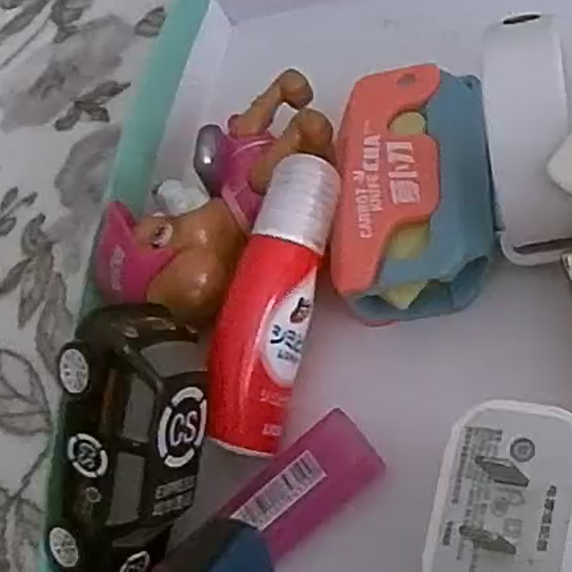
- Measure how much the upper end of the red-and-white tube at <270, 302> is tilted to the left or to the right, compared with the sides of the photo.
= 15° right
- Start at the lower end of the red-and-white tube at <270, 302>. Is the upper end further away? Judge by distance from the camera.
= yes
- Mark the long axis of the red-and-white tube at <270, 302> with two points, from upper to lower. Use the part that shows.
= <312, 156> and <235, 450>
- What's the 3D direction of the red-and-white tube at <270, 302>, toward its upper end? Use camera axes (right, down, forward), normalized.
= (0.26, -0.94, 0.20)
